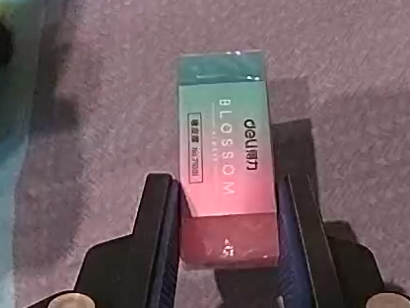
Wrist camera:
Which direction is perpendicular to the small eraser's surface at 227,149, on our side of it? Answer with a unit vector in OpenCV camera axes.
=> x=-0.10, y=-0.32, z=-0.94
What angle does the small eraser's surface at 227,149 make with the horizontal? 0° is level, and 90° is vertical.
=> 14 degrees.
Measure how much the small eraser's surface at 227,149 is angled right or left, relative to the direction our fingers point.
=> 6 degrees left.
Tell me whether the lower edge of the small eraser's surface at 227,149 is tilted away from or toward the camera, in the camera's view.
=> Toward.
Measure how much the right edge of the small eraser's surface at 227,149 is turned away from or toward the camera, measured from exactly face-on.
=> 4 degrees toward.
